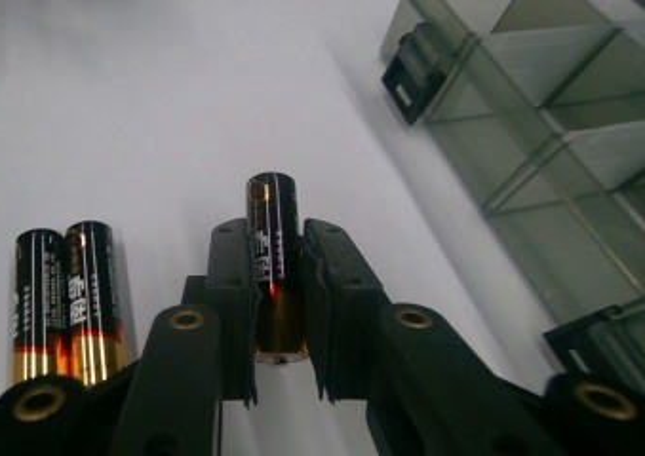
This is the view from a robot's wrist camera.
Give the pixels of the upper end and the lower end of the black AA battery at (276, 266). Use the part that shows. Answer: (270, 173) and (284, 363)
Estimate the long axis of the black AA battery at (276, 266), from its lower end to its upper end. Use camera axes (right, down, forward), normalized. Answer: (-0.11, -0.91, 0.40)
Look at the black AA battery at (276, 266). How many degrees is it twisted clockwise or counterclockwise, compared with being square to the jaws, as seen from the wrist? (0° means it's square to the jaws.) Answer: 3° CCW
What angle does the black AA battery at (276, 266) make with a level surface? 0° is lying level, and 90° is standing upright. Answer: 7°
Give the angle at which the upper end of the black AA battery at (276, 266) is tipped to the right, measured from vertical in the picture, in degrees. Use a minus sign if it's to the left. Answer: -4
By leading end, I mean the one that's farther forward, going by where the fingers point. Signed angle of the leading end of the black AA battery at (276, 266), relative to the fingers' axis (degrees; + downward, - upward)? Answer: -48
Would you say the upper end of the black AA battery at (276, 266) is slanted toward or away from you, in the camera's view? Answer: away
